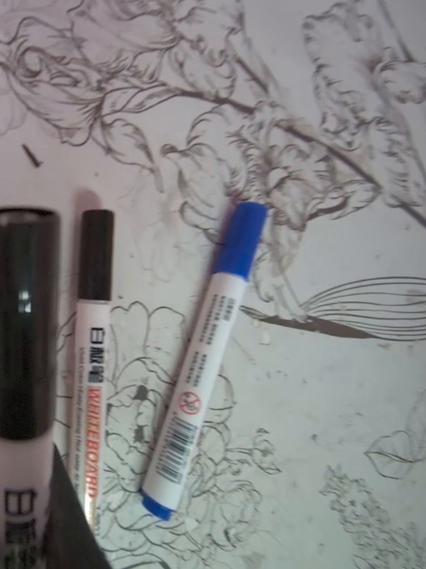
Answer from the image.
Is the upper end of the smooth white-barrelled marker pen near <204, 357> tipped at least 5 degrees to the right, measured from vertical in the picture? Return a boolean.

True

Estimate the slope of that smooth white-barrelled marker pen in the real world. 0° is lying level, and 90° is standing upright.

0 degrees.

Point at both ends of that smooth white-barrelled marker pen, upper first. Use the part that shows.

<254, 203> and <152, 514>

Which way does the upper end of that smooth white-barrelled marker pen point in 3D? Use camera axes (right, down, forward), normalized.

[0.28, -0.92, 0.29]

